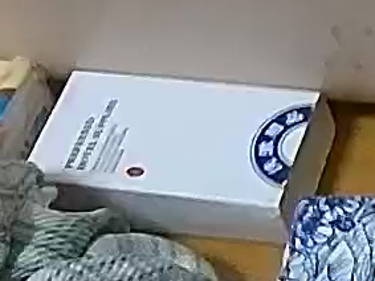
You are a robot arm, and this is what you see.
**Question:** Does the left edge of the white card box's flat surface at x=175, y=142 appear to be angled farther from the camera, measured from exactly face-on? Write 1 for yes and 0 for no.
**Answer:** 1

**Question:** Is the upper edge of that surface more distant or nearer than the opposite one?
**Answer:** more distant

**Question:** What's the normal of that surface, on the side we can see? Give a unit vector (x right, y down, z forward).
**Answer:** [-0.26, -0.65, -0.72]

